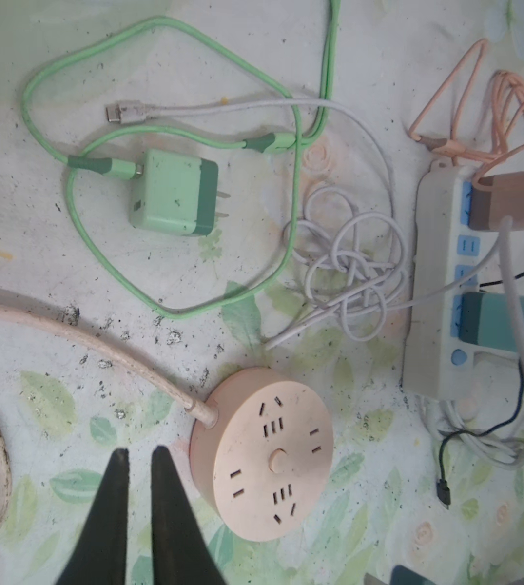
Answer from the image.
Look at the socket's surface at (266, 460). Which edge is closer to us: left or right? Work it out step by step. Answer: Normal (right, down, forward): x=0.65, y=0.09, z=-0.75
Result: left
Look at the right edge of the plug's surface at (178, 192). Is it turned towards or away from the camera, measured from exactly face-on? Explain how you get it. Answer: Normal (right, down, forward): x=0.62, y=0.09, z=-0.78
Result: away
